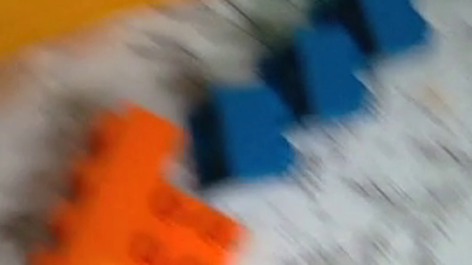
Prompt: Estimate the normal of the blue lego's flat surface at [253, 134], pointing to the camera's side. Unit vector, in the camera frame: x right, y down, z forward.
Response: [0.42, -0.22, -0.88]

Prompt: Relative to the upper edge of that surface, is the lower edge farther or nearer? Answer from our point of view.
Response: nearer

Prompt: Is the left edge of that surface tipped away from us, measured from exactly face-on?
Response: nope

